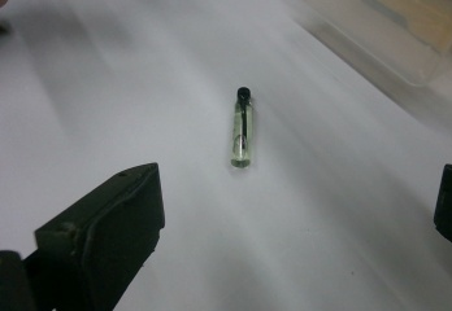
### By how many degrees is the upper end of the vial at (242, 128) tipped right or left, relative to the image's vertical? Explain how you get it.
Ends: upper (244, 87); lower (240, 167)
Result: 3 degrees right.

